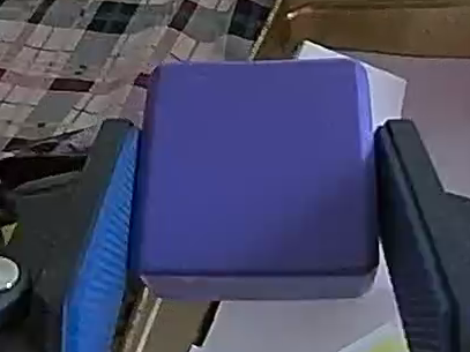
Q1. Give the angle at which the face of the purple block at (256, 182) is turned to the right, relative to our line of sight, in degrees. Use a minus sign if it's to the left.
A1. -5

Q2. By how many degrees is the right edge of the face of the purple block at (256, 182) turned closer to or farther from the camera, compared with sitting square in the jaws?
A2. 5° closer

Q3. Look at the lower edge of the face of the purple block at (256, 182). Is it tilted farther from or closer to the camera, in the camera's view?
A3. closer

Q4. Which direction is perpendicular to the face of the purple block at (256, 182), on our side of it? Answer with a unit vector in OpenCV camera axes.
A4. (-0.10, -0.35, -0.93)

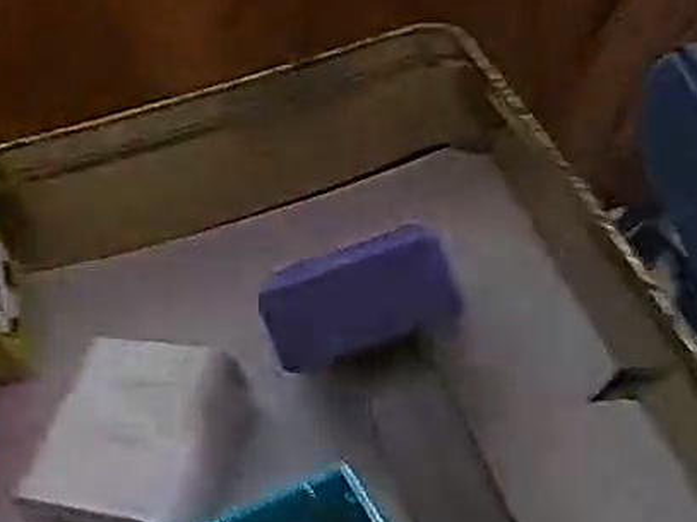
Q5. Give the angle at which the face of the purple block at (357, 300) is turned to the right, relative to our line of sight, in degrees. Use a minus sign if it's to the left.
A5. -2

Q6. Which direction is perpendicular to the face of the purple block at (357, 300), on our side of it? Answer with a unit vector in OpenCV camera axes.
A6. (-0.04, 0.20, -0.98)

